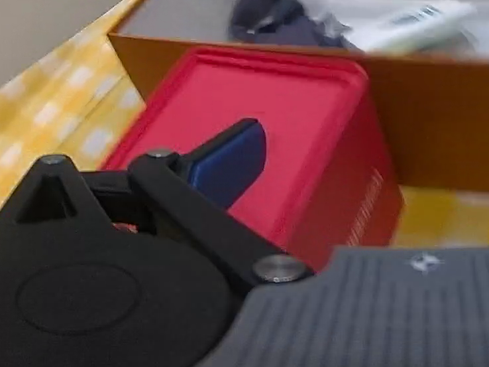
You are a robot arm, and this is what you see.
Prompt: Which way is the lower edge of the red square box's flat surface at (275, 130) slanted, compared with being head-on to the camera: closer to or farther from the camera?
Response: Closer.

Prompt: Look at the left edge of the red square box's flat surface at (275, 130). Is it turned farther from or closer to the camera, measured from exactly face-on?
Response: Farther.

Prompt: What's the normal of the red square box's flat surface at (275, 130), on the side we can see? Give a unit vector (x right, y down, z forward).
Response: (-0.37, -0.57, -0.73)

